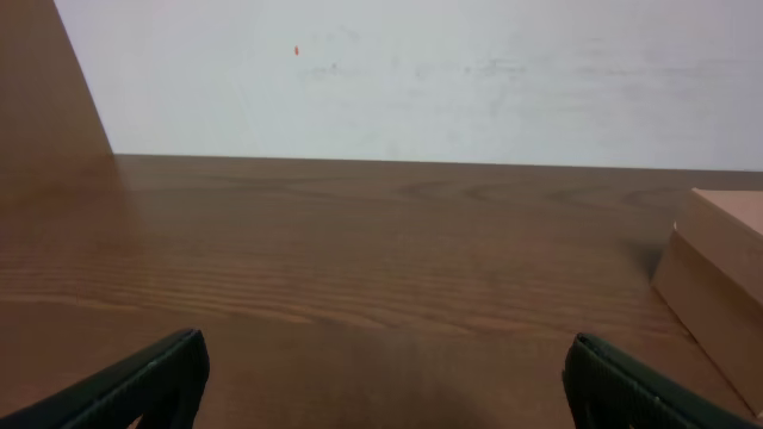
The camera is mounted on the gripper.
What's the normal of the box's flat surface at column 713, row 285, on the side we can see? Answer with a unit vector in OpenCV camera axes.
(-1.00, 0.01, 0.08)
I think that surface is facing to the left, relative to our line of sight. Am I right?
Yes
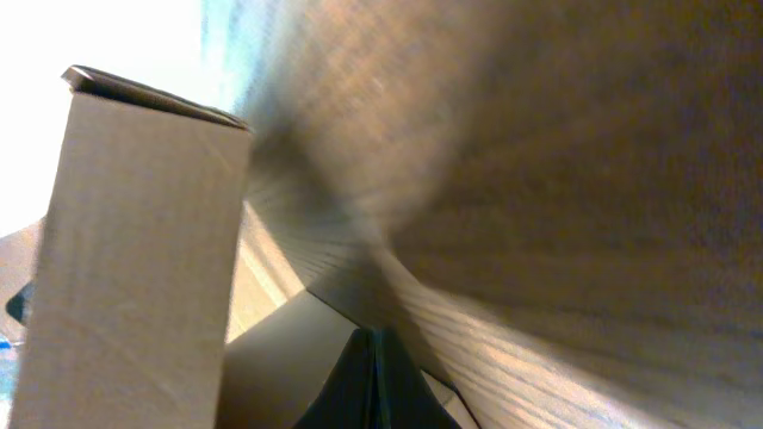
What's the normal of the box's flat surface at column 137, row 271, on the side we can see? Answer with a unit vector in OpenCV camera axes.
(0.46, 0.05, -0.89)
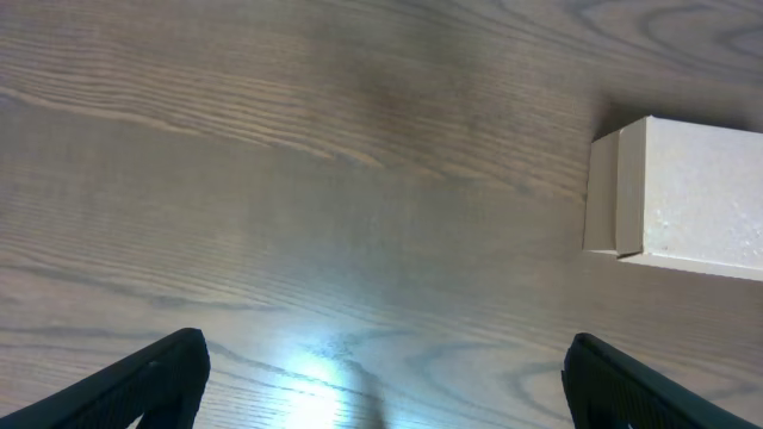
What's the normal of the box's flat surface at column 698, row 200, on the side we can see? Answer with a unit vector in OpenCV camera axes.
(0.04, -0.16, -0.99)
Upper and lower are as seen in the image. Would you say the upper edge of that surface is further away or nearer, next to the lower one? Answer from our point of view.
Further away
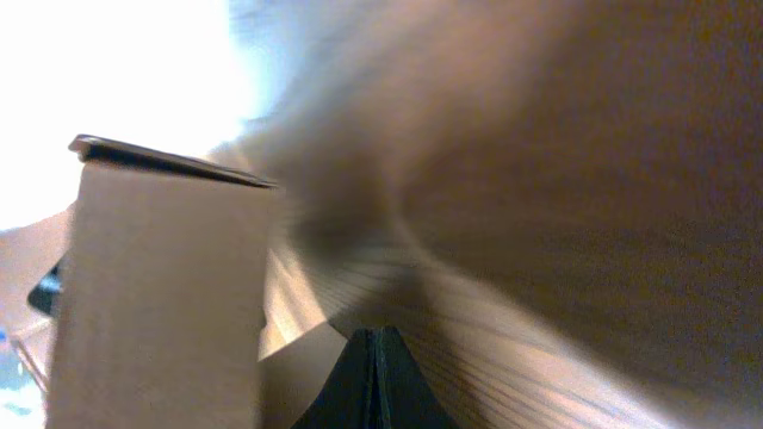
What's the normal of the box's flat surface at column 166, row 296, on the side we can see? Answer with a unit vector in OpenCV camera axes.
(0.36, 0.05, -0.93)
